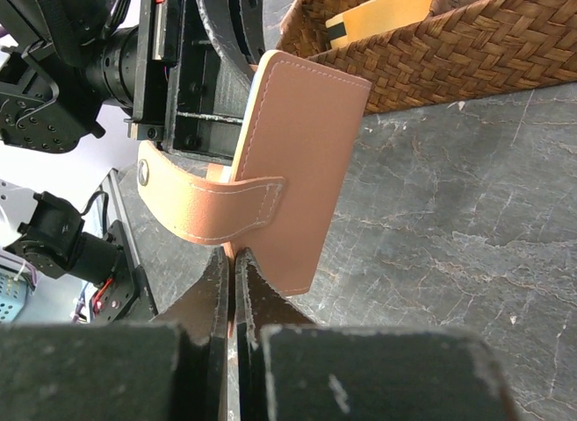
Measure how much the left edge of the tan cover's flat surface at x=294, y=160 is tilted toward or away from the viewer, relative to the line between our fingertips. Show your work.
Normal (right, down, forward): x=0.52, y=0.34, z=-0.78
Line between the fingertips: x=0.99, y=0.00, z=0.13
Result: toward the viewer by 24 degrees

